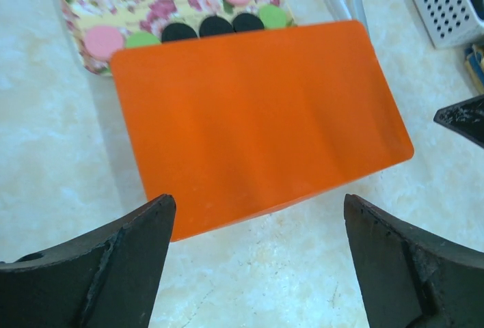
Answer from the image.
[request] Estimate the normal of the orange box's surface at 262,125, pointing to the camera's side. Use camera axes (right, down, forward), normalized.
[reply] [0.23, -0.22, -0.95]
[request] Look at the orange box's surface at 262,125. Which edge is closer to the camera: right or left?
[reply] left
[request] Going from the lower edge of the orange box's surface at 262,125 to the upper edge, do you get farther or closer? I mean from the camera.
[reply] farther
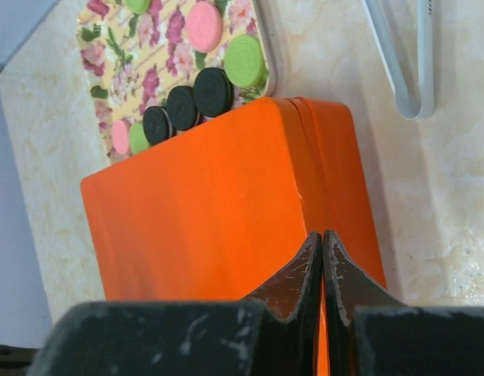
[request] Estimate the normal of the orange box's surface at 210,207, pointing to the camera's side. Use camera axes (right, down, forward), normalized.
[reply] [-0.75, 0.16, -0.64]
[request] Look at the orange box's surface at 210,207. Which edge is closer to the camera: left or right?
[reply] right
